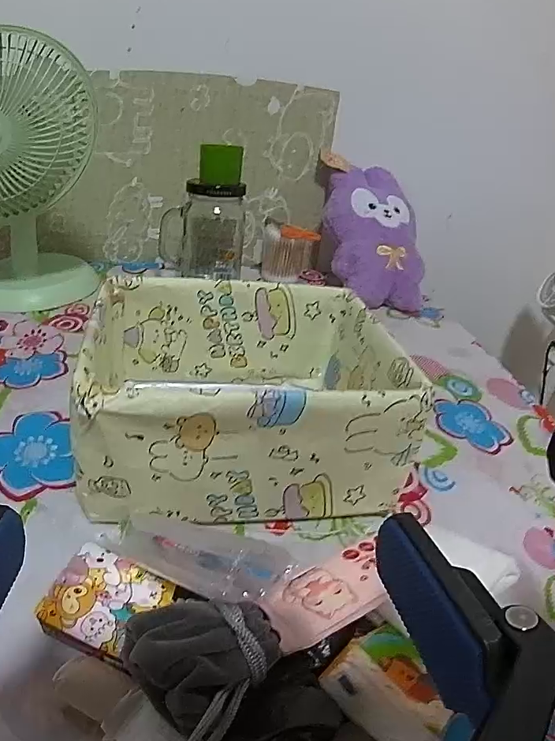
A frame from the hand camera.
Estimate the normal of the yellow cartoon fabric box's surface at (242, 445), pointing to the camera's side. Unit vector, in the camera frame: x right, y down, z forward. [0.24, 0.53, -0.81]
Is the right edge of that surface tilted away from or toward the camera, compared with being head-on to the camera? away from the camera
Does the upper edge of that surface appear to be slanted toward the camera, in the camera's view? yes
